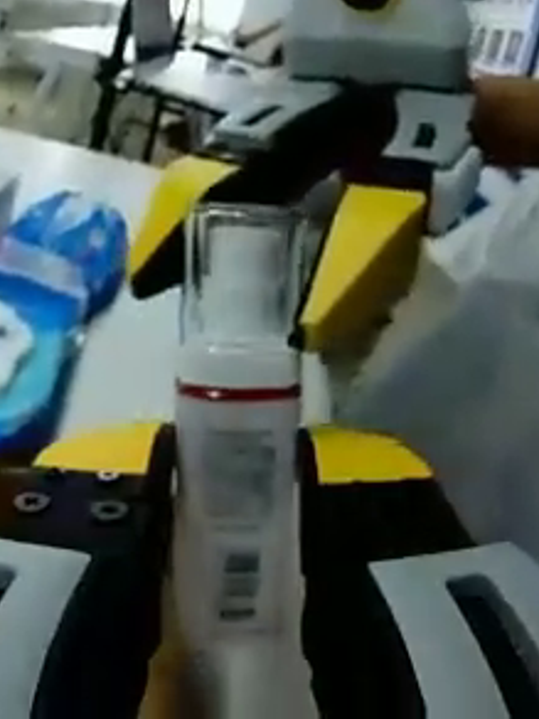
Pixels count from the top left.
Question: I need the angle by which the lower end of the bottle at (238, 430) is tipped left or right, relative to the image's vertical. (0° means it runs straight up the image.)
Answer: 1 deg right

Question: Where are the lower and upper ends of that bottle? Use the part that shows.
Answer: (240, 650) and (236, 205)

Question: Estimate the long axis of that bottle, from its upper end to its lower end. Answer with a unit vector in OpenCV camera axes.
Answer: [0.02, 1.00, -0.07]

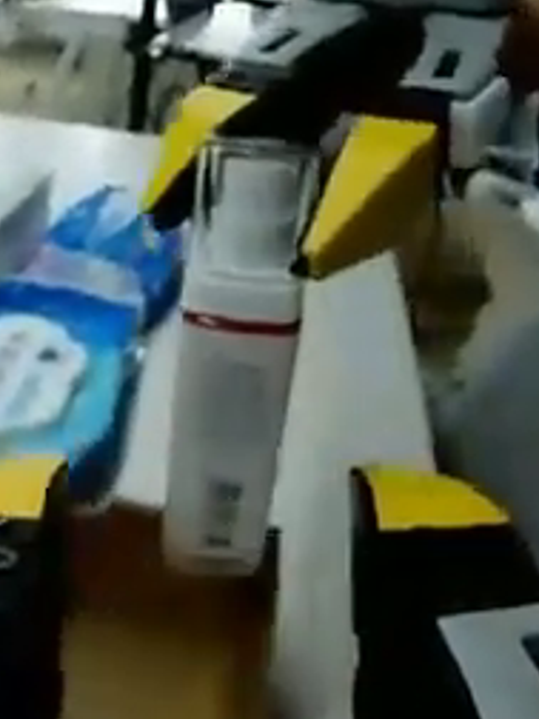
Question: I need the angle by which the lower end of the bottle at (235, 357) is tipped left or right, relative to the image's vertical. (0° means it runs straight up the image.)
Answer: 7 deg left

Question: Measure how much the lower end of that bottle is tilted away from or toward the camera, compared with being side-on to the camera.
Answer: 23 deg away

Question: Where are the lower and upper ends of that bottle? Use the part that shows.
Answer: (208, 573) and (259, 139)

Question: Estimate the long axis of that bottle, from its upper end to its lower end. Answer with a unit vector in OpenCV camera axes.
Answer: [-0.12, 0.94, 0.33]

